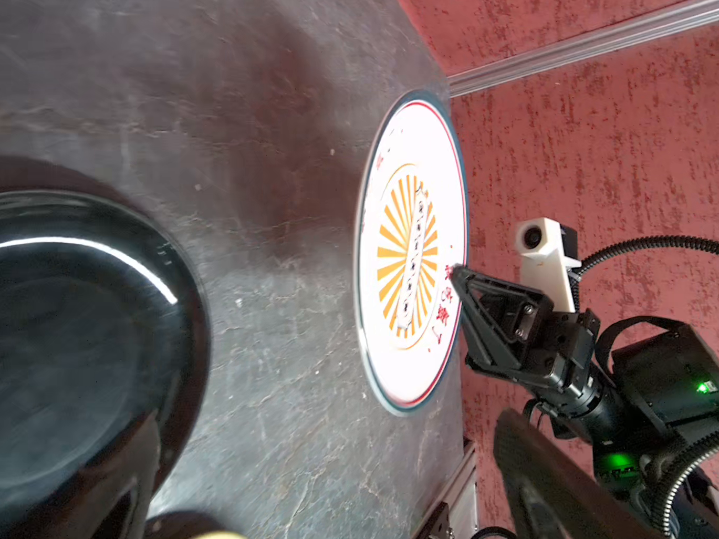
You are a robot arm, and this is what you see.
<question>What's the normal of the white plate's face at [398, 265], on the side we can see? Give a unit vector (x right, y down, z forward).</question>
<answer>x=0.86, y=0.07, z=-0.50</answer>
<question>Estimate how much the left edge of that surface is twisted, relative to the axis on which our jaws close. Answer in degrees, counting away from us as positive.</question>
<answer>-54</answer>
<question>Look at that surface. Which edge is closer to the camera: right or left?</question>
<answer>Left</answer>
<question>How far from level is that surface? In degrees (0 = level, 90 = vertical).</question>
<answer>5 deg</answer>
